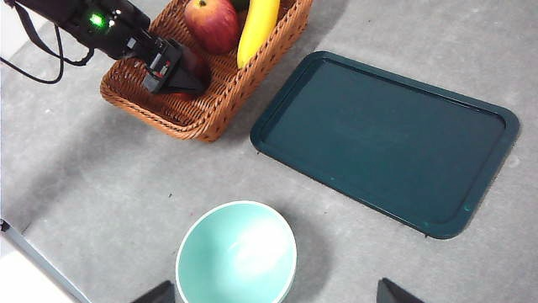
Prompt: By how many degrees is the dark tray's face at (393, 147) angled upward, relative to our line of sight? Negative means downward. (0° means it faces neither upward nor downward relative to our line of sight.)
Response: 32

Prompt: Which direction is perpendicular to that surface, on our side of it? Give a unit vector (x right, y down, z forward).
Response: (-0.27, -0.53, -0.80)

